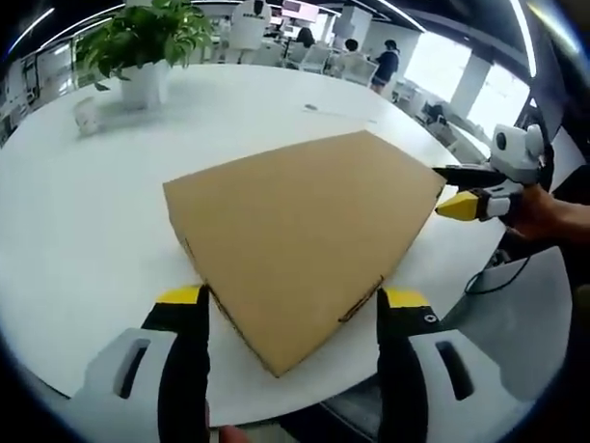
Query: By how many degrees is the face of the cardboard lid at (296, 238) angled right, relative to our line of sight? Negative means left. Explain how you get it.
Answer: Normal (right, down, forward): x=0.16, y=-0.66, z=-0.74
Result: 12
